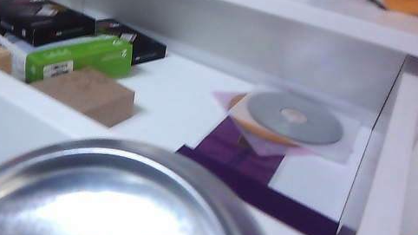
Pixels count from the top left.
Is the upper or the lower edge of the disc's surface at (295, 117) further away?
The upper edge.
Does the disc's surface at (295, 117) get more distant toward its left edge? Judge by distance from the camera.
No.
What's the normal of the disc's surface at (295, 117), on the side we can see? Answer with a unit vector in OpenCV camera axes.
[0.22, -0.83, -0.51]
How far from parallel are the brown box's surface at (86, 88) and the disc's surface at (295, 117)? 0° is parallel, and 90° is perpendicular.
1 deg.
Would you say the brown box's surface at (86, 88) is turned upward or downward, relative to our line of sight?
Upward.
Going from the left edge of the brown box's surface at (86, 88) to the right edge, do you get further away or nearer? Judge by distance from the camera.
Further away.
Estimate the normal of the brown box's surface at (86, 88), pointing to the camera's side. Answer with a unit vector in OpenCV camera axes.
[0.23, -0.84, -0.49]
